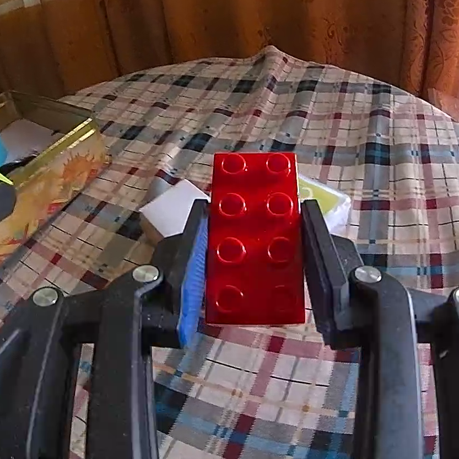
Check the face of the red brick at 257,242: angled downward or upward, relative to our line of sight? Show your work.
Normal (right, down, forward): [-0.08, -0.27, -0.96]
Result: Up
